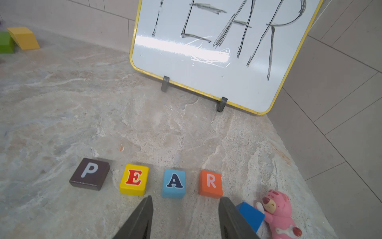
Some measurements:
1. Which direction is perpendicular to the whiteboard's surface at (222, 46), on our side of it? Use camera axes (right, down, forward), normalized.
x=0.02, y=0.26, z=-0.97
